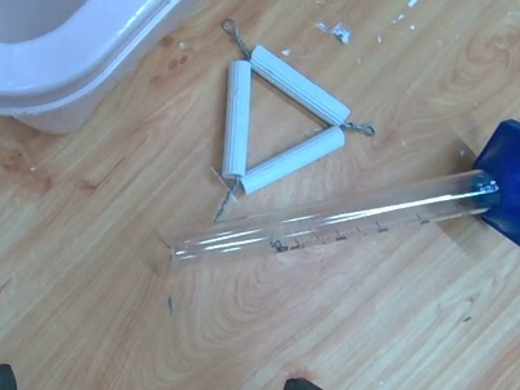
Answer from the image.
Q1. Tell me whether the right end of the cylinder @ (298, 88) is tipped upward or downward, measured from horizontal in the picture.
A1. Down

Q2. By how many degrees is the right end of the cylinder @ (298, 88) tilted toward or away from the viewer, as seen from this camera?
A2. Away by 5 deg

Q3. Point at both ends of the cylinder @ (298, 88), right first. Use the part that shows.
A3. (345, 122) and (251, 53)

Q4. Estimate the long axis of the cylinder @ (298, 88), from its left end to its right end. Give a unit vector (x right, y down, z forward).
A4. x=0.81, y=0.57, z=0.14

